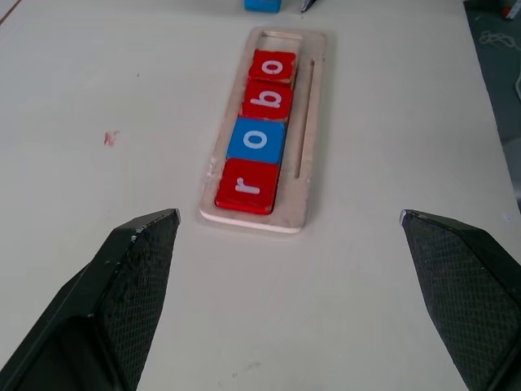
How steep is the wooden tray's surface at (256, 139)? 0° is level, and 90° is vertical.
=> 0 deg
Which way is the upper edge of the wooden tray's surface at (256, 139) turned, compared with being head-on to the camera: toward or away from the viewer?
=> Away
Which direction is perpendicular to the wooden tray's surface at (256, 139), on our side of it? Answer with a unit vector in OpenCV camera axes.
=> (0.02, -0.47, -0.88)
